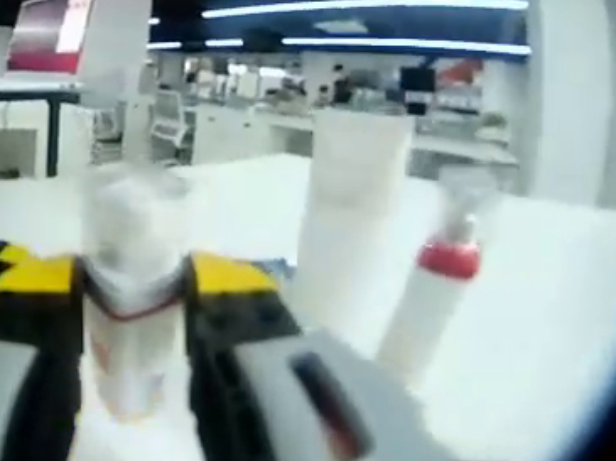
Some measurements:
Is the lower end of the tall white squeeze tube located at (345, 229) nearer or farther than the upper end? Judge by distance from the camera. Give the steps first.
Ends: lower (310, 343); upper (362, 111)
Axis, upper to lower (right, down, forward): (-0.16, 0.93, 0.34)
Result: Farther

